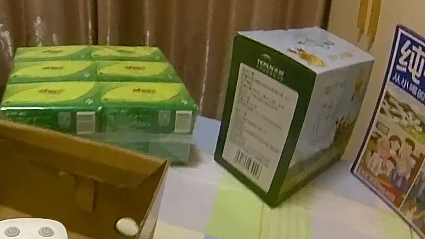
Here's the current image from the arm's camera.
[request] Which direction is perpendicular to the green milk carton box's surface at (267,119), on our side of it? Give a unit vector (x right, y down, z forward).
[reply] x=-0.66, y=0.23, z=-0.72
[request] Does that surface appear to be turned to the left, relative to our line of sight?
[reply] Yep
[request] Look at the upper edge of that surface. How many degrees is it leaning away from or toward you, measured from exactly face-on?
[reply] Toward by 15 degrees
